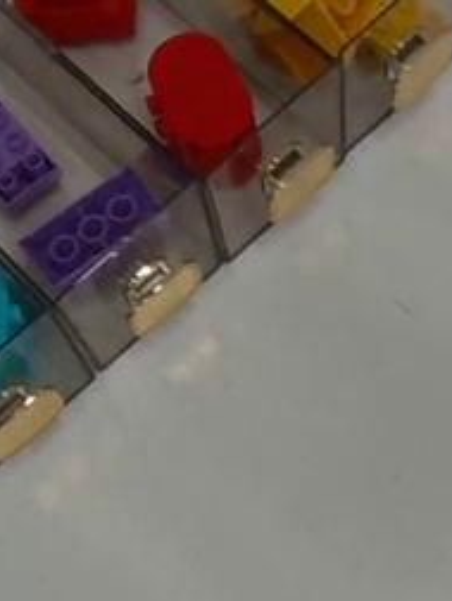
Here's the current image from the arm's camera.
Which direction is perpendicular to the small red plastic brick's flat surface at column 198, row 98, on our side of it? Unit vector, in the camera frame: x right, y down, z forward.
[-0.15, -0.48, -0.87]
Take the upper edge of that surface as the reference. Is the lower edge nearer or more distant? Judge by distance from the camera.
Nearer
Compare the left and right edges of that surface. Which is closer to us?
Right
